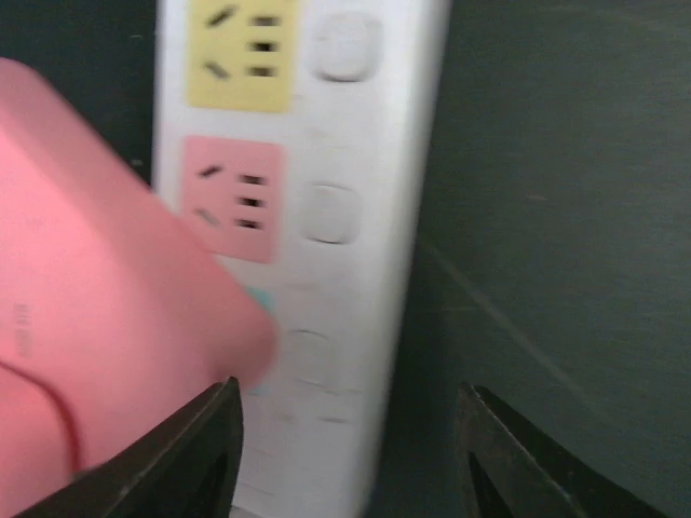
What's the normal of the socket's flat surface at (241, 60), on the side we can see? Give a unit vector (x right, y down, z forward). [-0.32, 0.15, -0.93]
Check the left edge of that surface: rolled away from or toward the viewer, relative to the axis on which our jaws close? Away
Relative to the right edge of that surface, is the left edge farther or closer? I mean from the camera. Farther
